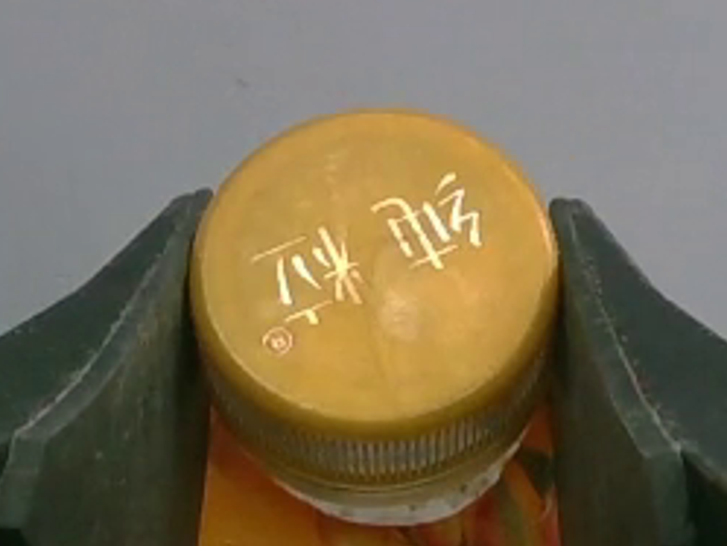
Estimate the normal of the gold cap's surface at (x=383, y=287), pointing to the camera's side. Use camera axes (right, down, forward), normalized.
[0.01, -0.44, -0.90]

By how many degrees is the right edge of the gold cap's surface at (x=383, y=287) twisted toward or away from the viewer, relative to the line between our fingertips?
4° away.

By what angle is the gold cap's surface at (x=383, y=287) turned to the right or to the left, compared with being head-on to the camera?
1° right.

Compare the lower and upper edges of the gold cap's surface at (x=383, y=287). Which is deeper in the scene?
Upper.

